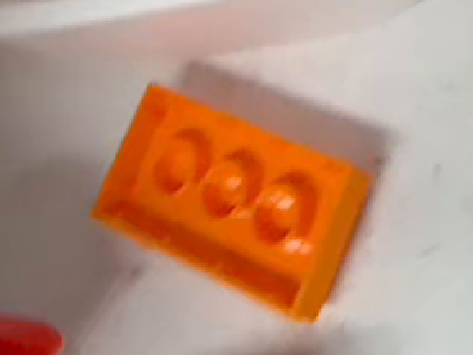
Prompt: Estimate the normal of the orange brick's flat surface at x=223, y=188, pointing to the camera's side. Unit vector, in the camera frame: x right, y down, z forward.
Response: [-0.58, -0.18, -0.80]

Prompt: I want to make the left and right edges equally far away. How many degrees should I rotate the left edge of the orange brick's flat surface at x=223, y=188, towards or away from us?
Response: turn it 36° towards us

